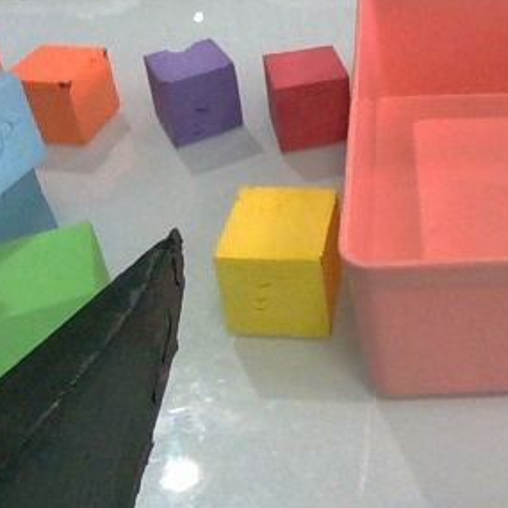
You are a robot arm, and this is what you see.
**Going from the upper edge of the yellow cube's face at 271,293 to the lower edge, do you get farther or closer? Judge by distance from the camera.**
Farther

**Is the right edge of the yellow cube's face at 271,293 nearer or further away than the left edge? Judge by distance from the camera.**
Nearer

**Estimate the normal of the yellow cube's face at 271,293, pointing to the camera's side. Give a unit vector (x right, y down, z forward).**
x=-0.23, y=0.69, z=-0.69

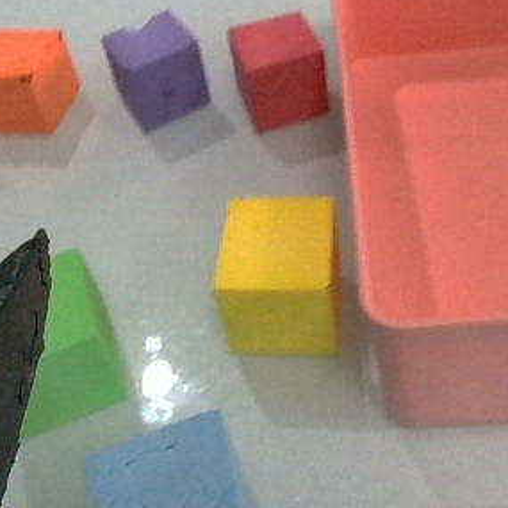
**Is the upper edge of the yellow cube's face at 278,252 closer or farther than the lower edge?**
Farther

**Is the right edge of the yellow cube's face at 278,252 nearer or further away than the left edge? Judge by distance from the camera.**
Nearer

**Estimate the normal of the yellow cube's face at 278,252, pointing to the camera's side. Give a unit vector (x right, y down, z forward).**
x=-0.15, y=-0.61, z=-0.78

